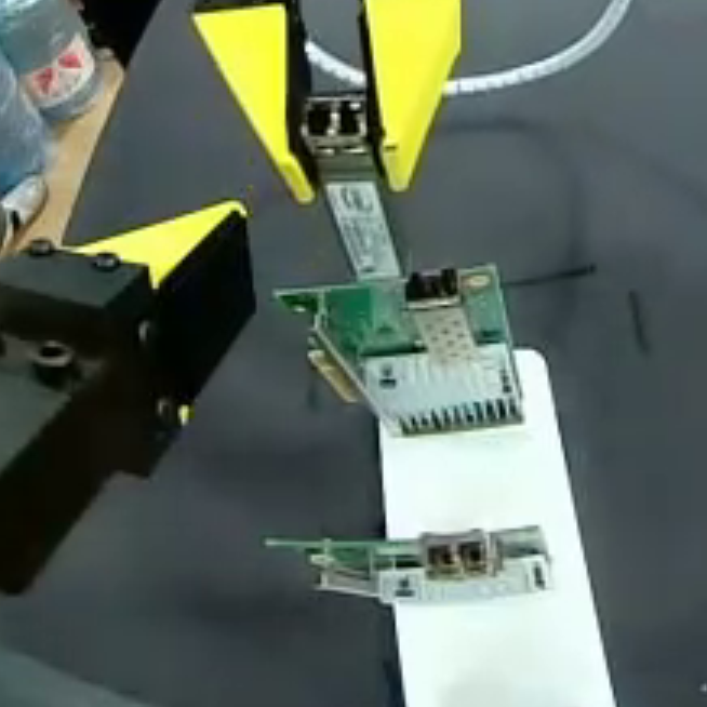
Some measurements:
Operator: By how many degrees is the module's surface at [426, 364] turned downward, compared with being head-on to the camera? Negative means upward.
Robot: 66
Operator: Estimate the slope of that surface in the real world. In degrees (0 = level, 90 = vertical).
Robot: 89°
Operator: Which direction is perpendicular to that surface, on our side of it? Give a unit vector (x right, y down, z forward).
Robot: (0.01, 0.91, -0.42)
